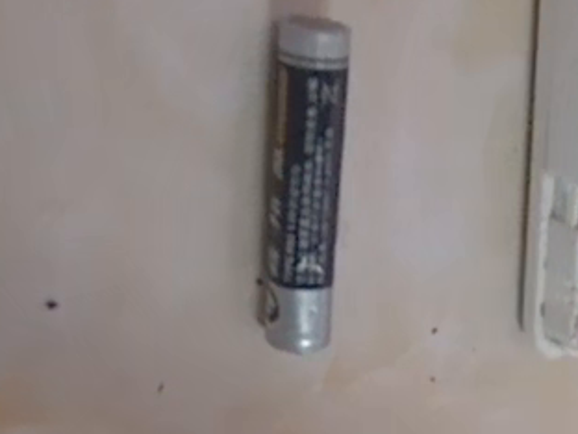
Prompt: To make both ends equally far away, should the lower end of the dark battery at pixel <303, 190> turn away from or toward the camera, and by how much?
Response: turn it 15 degrees toward the camera

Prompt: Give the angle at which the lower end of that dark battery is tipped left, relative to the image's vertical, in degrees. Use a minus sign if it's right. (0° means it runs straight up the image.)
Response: 4

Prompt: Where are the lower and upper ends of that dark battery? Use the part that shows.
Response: <293, 352> and <313, 18>

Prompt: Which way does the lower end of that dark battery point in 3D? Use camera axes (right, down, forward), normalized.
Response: x=-0.08, y=0.96, z=0.28

